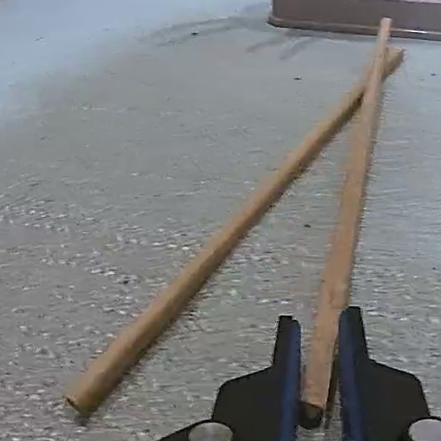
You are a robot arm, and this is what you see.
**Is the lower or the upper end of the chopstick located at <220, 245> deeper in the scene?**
upper

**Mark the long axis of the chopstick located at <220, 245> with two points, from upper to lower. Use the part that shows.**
<369, 83> and <77, 409>

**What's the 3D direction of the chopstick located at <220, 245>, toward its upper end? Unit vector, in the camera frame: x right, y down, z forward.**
[0.55, -0.57, 0.61]

